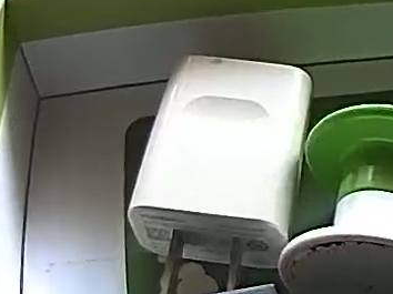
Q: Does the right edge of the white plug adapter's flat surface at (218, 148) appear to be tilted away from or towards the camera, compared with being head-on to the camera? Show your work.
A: Normal (right, down, forward): (-0.14, -0.58, -0.80)
Result: Towards
